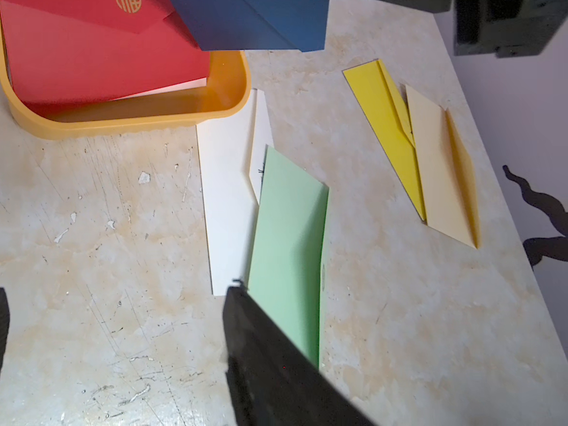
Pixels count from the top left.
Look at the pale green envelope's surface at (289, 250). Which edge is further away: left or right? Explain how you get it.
Normal (right, down, forward): [0.73, -0.15, -0.67]
Result: The right edge.
